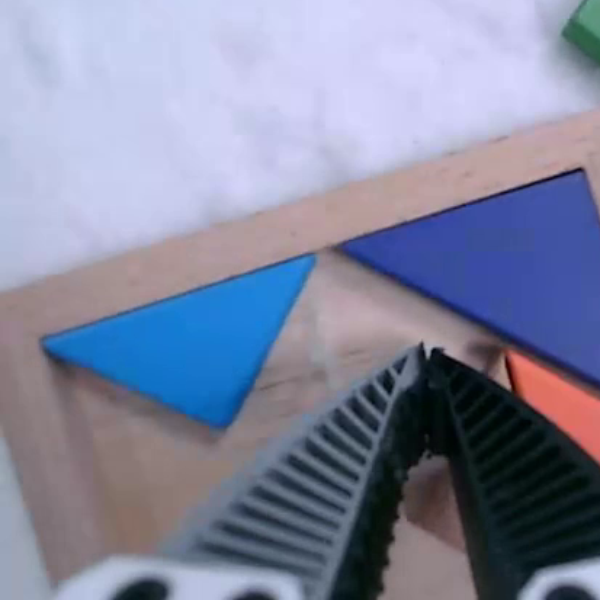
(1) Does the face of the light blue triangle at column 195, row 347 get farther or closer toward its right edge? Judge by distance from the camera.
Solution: Closer
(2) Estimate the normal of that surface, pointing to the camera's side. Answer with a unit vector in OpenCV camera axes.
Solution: x=-0.13, y=-0.01, z=-0.99
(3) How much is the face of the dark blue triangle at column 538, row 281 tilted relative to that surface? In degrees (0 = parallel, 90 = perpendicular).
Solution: 2 degrees
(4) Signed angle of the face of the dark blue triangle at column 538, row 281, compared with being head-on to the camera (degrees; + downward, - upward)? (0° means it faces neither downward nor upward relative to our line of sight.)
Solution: -1
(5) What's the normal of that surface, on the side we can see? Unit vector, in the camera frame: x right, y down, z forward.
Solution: x=-0.15, y=0.00, z=-0.99
